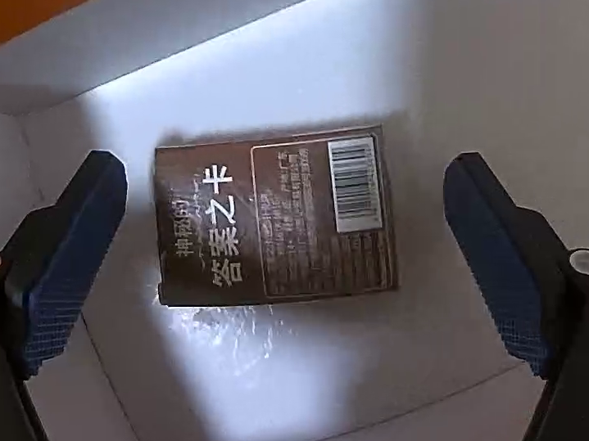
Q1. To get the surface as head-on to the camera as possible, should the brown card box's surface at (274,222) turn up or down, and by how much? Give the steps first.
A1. Normal (right, down, forward): (-0.07, 0.12, -0.99)
Result: turn it up by 7°

